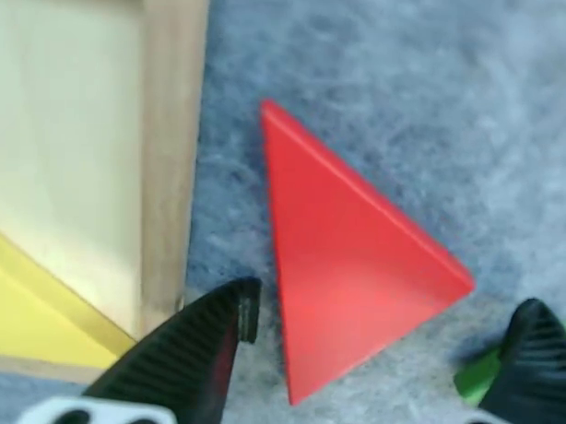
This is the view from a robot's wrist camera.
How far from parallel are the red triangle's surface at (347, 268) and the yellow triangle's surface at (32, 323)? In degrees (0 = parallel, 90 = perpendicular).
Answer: 1°
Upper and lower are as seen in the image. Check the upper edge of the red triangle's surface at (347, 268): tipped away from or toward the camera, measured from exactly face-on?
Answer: toward the camera
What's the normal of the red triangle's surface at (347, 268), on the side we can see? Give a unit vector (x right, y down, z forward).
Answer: x=-0.03, y=0.53, z=-0.85
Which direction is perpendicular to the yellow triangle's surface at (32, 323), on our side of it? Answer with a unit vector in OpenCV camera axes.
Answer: x=-0.02, y=0.54, z=-0.84
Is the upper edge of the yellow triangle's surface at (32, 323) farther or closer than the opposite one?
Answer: closer
